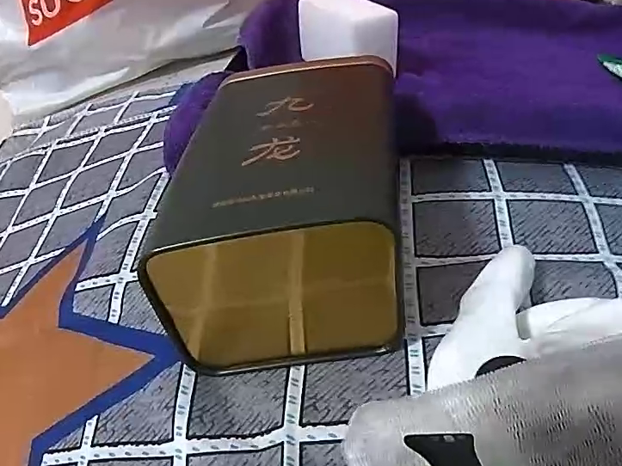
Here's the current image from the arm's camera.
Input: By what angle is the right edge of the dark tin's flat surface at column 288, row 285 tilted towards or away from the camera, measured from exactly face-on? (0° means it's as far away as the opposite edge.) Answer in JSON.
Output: {"direction": "towards", "degrees": 4}
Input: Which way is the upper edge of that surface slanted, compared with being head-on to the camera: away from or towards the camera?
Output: towards
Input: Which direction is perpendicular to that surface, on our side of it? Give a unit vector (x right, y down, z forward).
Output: [-0.04, 0.66, -0.75]
